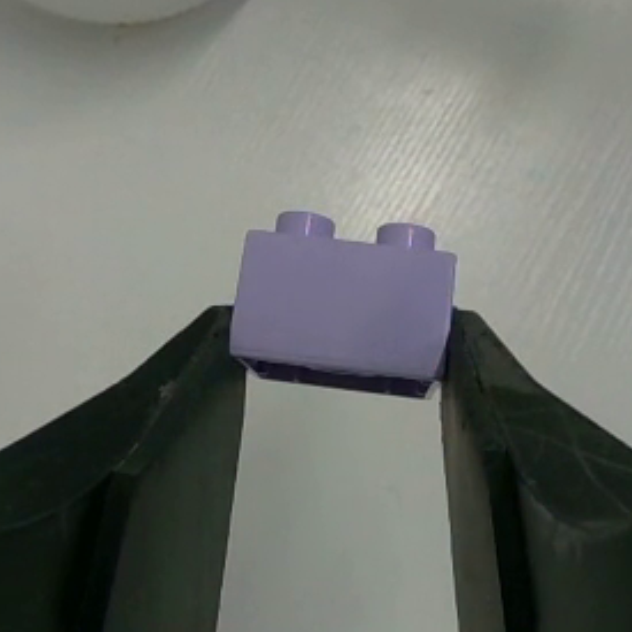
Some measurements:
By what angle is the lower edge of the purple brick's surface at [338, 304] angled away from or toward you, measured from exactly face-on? 3 degrees toward
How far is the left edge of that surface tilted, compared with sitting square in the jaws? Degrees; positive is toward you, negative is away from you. 1
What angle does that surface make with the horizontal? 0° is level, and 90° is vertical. 3 degrees
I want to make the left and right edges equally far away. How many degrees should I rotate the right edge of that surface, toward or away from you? Turn it 2 degrees away from me
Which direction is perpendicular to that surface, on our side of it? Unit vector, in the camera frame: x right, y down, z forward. x=-0.05, y=-0.04, z=-1.00
